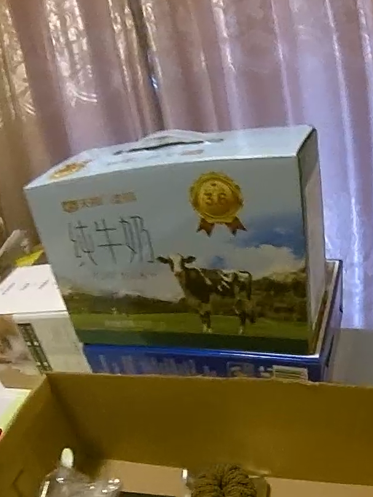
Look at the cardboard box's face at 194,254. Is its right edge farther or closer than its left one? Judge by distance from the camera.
Closer.

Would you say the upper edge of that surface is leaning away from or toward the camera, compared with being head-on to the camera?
Toward.

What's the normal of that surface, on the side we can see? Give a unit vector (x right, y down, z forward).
x=-0.34, y=0.43, z=-0.84

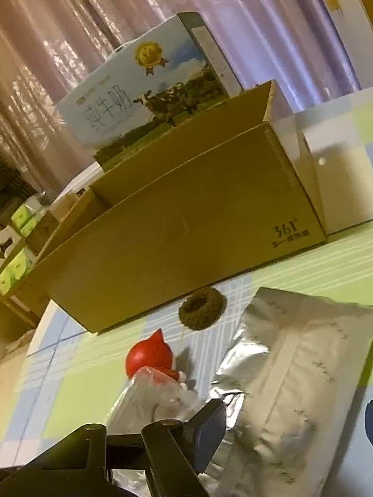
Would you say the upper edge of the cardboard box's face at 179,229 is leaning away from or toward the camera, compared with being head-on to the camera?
Toward.

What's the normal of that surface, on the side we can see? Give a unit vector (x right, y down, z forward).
x=-0.18, y=0.62, z=-0.77

